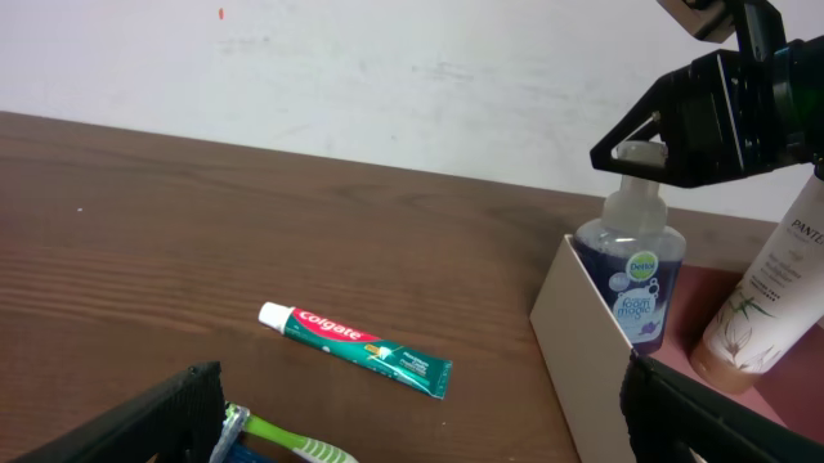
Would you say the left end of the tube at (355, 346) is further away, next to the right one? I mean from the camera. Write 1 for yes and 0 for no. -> 1
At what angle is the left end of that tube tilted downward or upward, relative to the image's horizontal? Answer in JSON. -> {"direction": "up", "degrees": 21}
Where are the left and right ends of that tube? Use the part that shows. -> (261, 310) and (448, 382)
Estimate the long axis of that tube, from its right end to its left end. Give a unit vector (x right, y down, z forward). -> x=-0.94, y=-0.33, z=0.11
